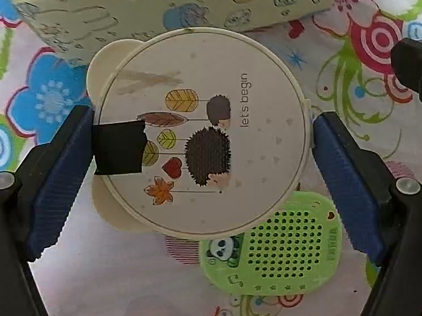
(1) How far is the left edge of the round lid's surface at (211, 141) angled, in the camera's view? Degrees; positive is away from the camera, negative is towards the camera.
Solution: -2
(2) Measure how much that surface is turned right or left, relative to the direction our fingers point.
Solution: left by 1°
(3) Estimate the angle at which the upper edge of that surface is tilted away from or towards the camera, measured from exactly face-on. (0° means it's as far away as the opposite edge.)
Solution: towards the camera by 2°
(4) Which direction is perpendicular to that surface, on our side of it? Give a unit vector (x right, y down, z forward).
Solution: (0.03, 0.08, -1.00)
